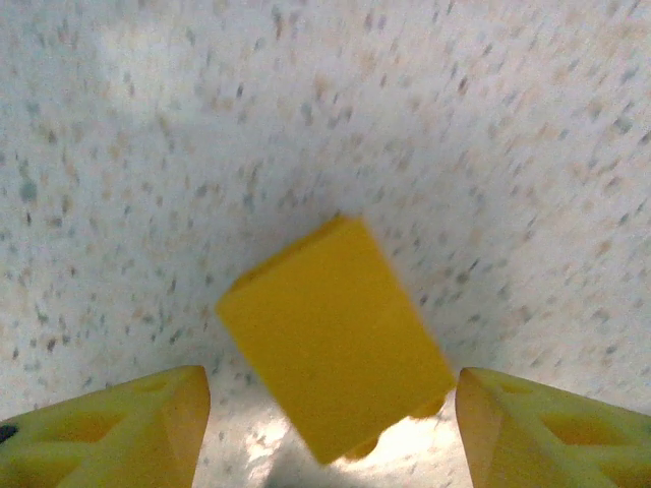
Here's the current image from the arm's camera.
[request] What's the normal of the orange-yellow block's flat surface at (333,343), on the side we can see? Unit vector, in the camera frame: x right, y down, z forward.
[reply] (-0.02, 0.12, -0.99)
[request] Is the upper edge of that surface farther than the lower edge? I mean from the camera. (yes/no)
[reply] No.
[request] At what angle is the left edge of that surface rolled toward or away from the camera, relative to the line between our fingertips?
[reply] 0 degrees.
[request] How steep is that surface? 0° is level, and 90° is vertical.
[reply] 5 degrees.
